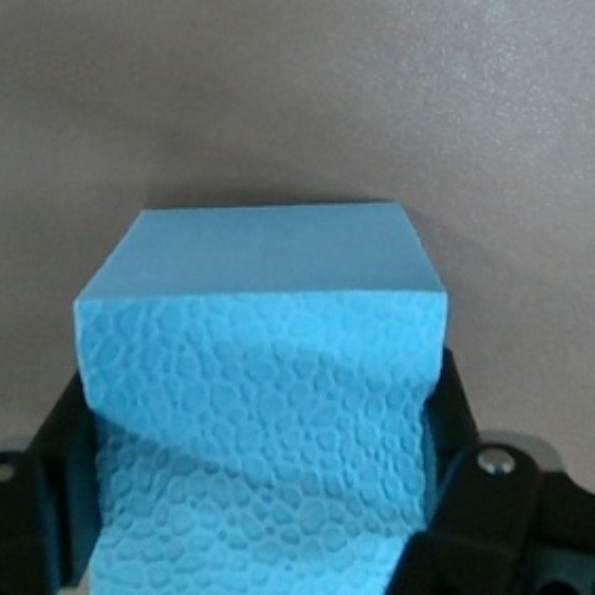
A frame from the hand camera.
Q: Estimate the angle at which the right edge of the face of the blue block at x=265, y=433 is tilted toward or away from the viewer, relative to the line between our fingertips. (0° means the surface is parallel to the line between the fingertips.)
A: 2 deg away
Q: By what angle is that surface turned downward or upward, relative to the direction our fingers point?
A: 4 deg up
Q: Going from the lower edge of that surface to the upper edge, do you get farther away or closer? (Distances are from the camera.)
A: closer
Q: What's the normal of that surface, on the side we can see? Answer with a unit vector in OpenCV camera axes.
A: [0.01, 0.29, -0.96]
